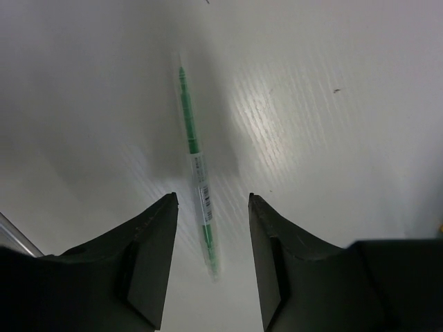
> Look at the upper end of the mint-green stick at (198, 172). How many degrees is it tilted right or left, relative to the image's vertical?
Left by 10°.
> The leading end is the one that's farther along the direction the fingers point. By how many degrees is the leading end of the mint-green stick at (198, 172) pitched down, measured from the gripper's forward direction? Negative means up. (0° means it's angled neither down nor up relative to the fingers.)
-64
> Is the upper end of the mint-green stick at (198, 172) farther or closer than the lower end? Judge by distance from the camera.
Closer.
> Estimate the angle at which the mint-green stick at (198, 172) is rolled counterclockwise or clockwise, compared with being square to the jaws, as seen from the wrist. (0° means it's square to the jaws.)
Counterclockwise by 7°.
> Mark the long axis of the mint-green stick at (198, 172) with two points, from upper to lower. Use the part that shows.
(180, 66) and (216, 277)
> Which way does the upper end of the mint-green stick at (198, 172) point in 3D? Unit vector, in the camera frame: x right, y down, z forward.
x=-0.12, y=-0.91, z=-0.40
